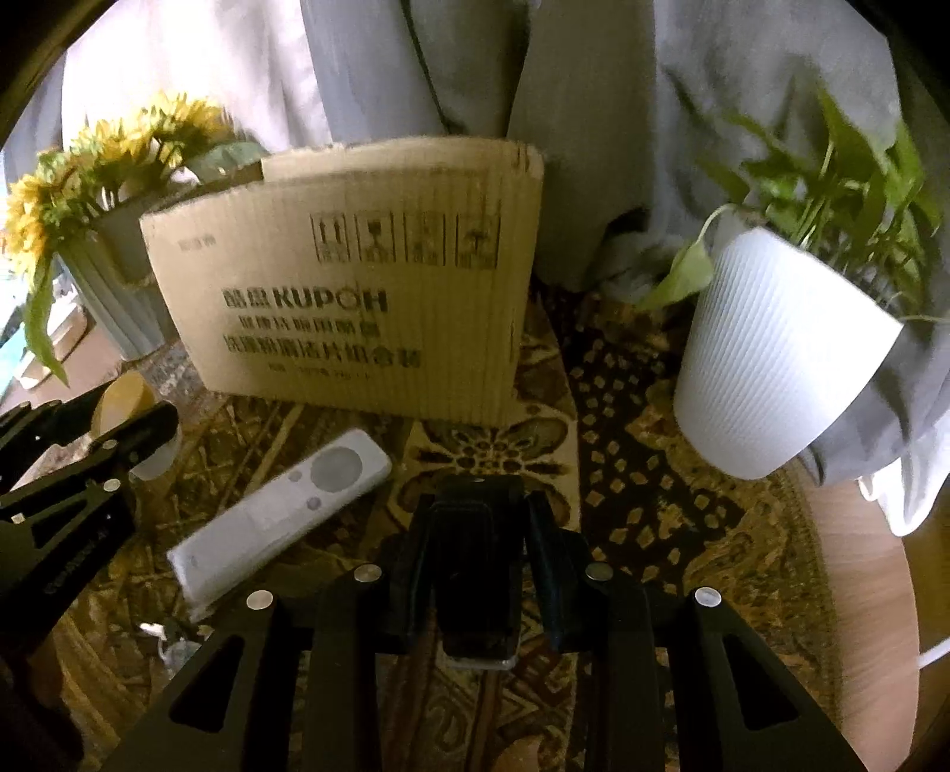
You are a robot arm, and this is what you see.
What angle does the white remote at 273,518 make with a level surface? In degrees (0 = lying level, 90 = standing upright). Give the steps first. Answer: Ends: left 172,591; right 379,445
Axis, right to left (right, down, forward): [-0.70, 0.46, -0.55]
Up: [0.05, -0.73, -0.68]
Result: 0 deg
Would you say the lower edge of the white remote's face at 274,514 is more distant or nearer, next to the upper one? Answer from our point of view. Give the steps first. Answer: Normal (right, down, forward): [0.08, -0.71, -0.70]
Result: nearer
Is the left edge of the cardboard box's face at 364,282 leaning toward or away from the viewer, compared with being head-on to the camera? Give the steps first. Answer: Normal (right, down, forward): [-0.11, 0.70, -0.71]
Result: away
